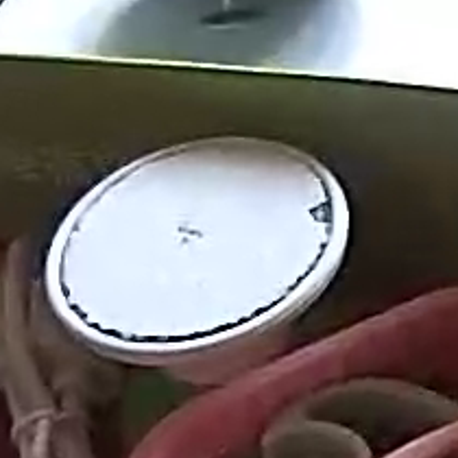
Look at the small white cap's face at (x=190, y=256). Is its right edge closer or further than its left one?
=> closer
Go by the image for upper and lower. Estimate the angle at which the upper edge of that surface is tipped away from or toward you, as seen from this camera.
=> 47 degrees away
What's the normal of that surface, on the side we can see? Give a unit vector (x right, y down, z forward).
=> (-0.23, -0.72, -0.66)
